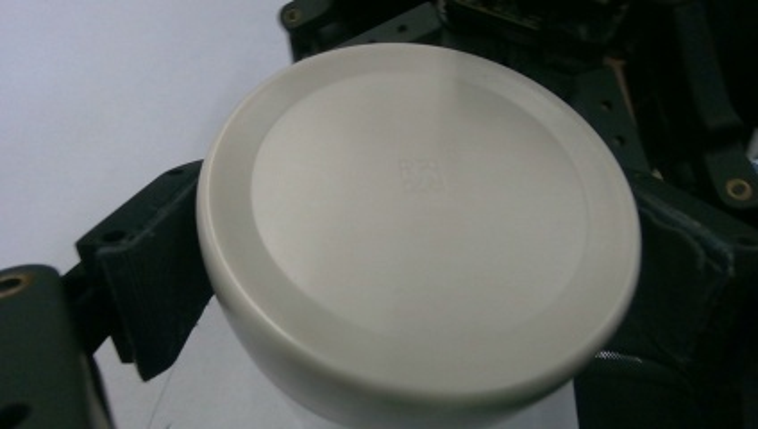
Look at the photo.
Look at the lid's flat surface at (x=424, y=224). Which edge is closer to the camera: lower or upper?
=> lower
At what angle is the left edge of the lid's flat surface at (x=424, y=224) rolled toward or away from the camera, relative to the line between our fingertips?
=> toward by 5 degrees
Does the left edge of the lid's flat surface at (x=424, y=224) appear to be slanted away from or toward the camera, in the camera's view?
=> toward
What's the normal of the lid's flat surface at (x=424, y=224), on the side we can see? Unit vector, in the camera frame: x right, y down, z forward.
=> [0.08, -0.50, -0.86]
